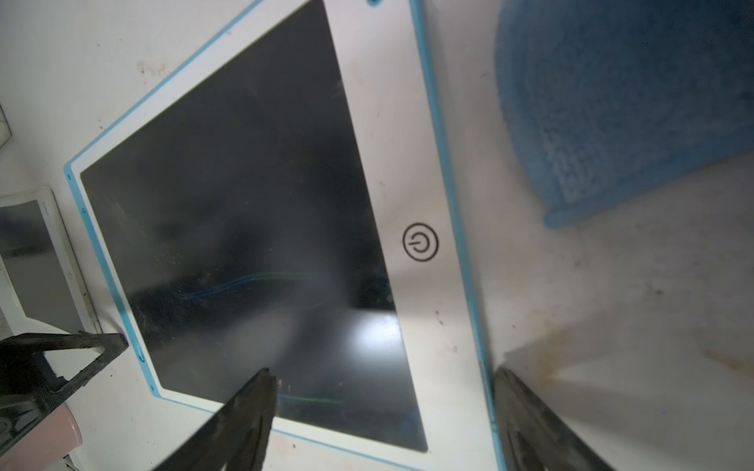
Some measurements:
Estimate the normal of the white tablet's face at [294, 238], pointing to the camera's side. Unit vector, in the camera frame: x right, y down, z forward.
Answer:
[-0.42, 0.25, -0.87]
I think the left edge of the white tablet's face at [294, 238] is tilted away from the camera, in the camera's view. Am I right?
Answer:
yes
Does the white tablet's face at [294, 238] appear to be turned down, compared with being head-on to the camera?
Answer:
yes
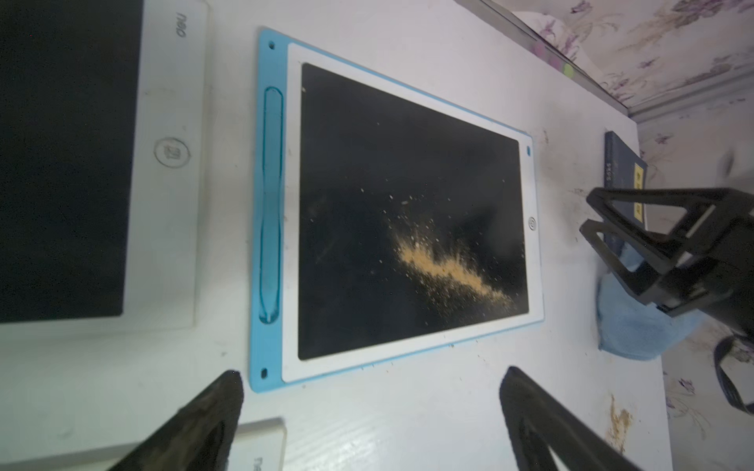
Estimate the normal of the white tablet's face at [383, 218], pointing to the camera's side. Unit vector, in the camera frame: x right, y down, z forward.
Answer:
[0.52, -0.08, -0.85]
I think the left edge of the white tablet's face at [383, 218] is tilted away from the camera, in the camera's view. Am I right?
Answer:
no
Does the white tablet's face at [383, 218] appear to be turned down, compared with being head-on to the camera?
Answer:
no
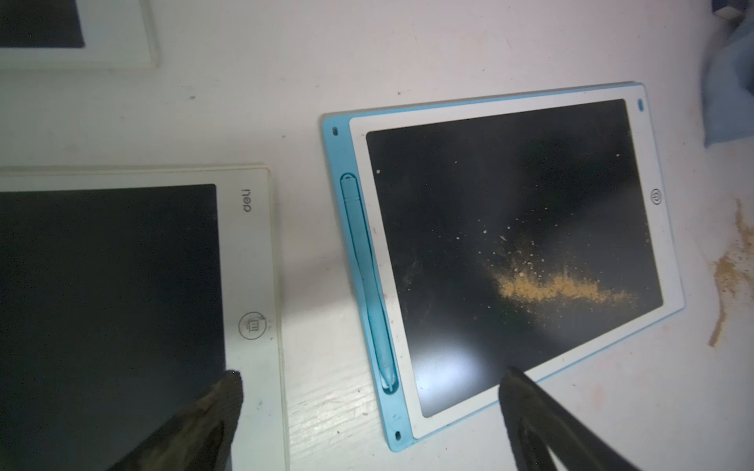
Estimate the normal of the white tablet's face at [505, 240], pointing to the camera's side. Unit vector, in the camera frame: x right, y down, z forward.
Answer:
[0.29, -0.03, -0.96]
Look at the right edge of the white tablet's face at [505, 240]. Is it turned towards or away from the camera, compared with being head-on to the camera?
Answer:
away
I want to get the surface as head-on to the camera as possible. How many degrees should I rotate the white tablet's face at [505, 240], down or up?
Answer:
turn it 1 degree down
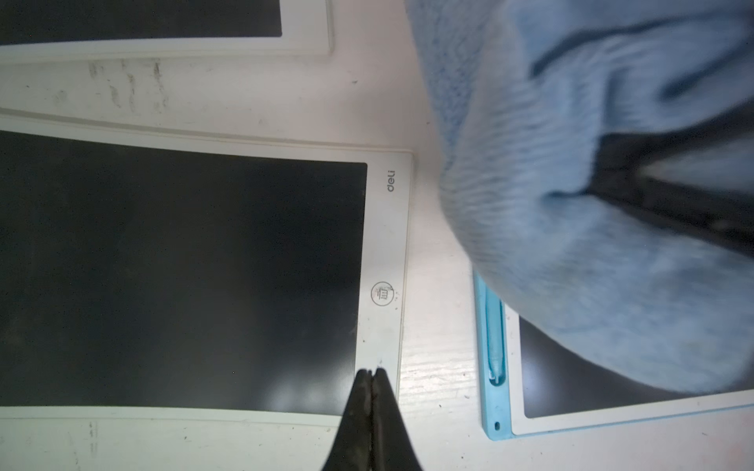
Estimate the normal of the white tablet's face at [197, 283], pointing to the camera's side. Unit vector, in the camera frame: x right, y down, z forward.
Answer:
[0.07, 0.06, -1.00]
